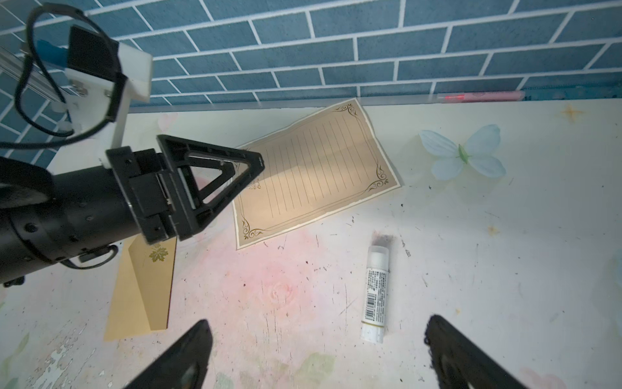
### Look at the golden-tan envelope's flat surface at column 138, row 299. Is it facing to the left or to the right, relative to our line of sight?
to the left

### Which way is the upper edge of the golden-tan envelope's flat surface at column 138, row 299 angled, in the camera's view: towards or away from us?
away from us

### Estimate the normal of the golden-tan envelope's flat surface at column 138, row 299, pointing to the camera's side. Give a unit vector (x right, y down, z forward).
x=-0.26, y=-0.41, z=-0.87

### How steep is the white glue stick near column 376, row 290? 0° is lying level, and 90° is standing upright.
0°

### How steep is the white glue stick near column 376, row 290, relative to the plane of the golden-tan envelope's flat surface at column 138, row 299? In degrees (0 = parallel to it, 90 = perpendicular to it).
1°

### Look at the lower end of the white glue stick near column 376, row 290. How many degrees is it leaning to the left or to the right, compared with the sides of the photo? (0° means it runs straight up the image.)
to the left by 3°

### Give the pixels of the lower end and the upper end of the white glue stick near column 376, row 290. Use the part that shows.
column 373, row 342 and column 378, row 243

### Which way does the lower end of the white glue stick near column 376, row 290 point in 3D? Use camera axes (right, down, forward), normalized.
x=-0.17, y=0.90, z=-0.39

